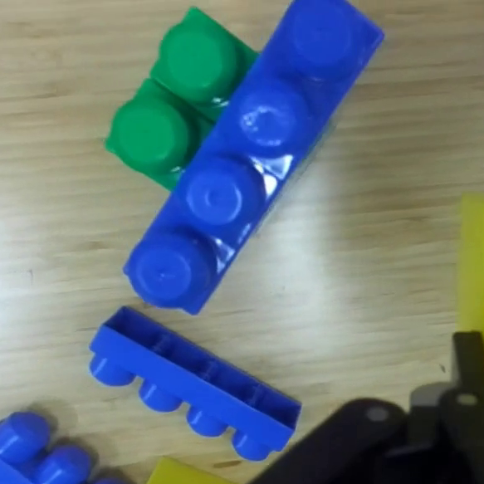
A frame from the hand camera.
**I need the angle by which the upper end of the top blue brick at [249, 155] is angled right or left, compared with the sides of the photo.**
Right by 34 degrees.

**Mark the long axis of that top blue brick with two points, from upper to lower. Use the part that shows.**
[350, 4] and [150, 303]

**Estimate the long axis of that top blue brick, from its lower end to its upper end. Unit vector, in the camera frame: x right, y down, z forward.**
(0.54, -0.82, -0.21)

